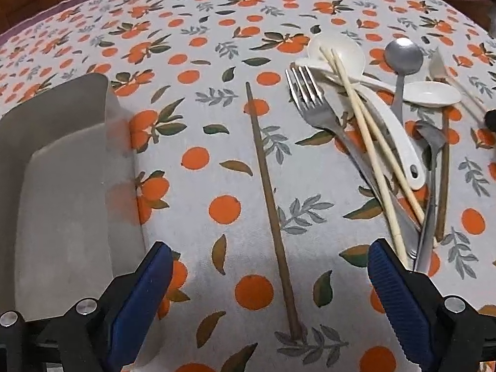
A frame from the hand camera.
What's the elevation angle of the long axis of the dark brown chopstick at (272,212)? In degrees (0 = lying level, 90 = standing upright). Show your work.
Ends: upper (247,82); lower (297,340)
Axis, lower to upper (right, down, forward): x=-0.13, y=-0.83, z=0.55
Up: x=-0.08, y=-0.54, z=-0.84
Result: 0°.

